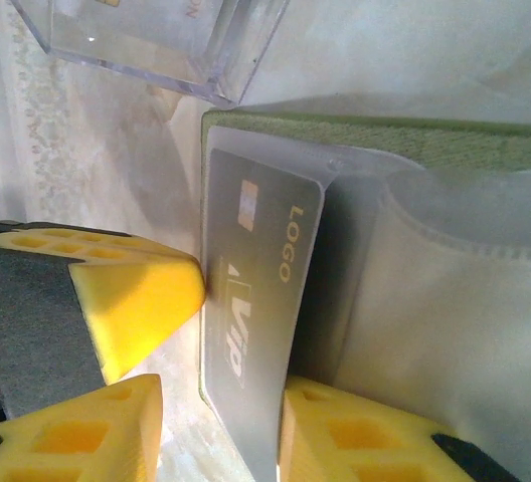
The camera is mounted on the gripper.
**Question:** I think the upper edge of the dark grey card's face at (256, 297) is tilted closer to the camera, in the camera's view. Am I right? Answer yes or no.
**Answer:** yes

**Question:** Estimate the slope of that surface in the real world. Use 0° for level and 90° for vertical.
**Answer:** 9 degrees

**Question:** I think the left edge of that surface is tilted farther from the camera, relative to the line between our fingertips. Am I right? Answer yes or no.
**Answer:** yes

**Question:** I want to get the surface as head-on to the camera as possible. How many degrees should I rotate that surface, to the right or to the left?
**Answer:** turn it 62 degrees to the right

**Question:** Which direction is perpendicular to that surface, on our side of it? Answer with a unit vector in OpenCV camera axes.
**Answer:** x=-0.86, y=0.08, z=-0.50

